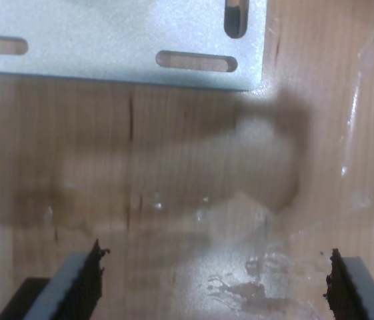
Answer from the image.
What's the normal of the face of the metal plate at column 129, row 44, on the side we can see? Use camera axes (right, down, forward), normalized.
x=0.11, y=0.17, z=-0.98
